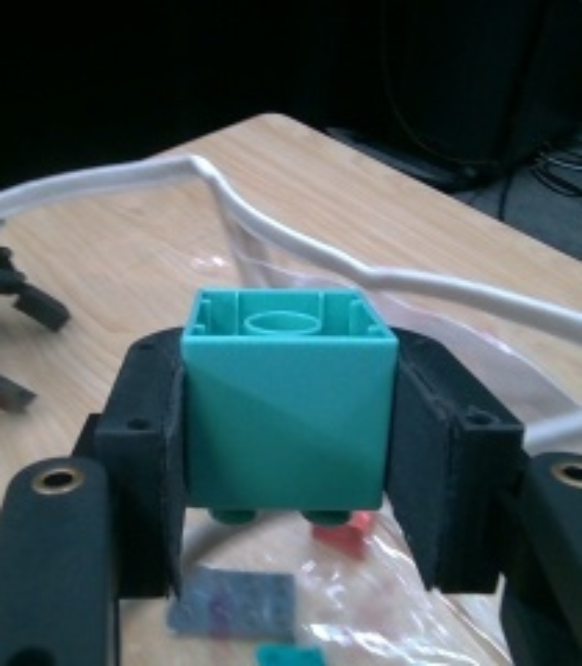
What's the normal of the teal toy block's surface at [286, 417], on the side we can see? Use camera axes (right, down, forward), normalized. [0.08, 0.21, -0.97]
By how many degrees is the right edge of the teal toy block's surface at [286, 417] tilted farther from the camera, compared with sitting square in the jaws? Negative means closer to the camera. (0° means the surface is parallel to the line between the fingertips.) -2
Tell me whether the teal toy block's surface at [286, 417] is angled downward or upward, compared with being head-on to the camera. down
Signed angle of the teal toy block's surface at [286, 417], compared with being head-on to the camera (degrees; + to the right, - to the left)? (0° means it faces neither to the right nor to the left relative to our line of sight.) 4
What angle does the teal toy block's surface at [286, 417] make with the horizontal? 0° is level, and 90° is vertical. 58°
